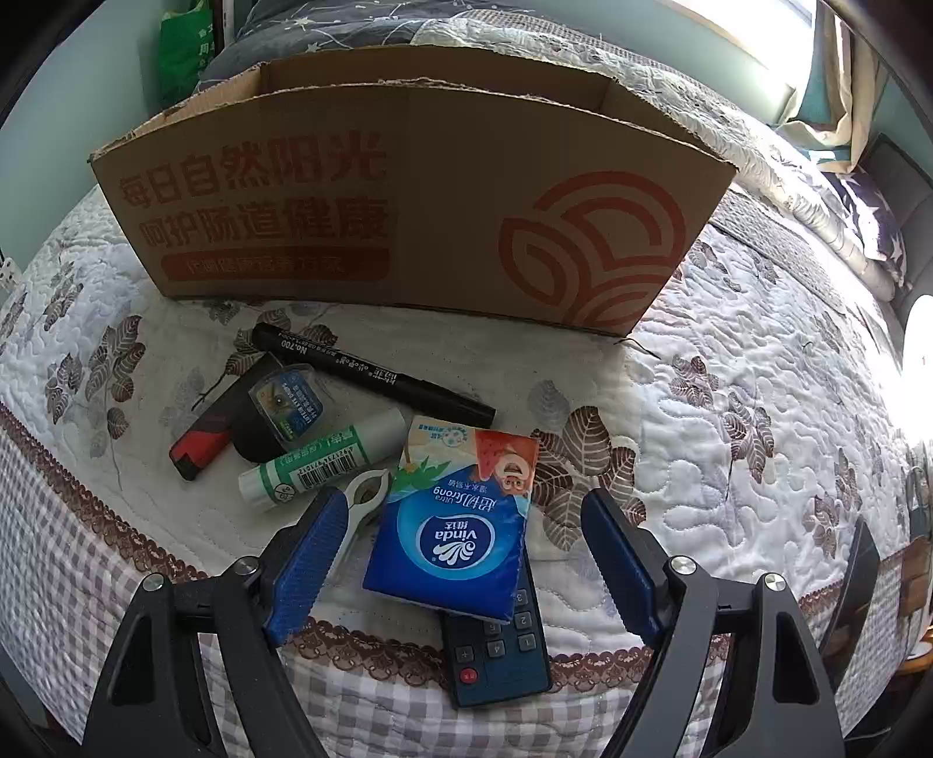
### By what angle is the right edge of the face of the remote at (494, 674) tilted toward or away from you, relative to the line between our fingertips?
Away from me by 1 degree.

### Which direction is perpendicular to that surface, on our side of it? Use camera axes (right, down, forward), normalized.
(0.04, -0.56, -0.83)

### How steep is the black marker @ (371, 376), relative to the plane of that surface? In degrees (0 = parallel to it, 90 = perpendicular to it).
8 degrees.

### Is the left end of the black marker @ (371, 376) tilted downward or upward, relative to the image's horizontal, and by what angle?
Upward by 21 degrees.

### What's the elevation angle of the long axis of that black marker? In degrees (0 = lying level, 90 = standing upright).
2 degrees.

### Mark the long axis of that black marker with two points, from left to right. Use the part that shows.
(252, 330) and (492, 422)

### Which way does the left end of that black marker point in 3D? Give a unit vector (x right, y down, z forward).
(-0.94, -0.35, 0.02)

